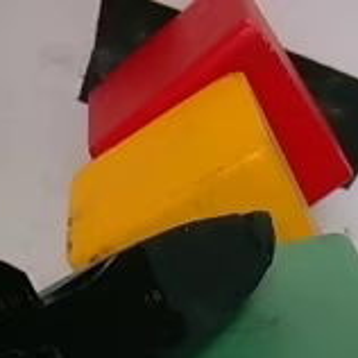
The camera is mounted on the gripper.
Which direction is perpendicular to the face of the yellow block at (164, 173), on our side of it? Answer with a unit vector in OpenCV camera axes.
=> [-0.49, -0.79, -0.37]
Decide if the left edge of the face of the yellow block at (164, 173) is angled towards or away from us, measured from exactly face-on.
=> away
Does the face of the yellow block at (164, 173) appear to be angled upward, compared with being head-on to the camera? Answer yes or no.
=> yes
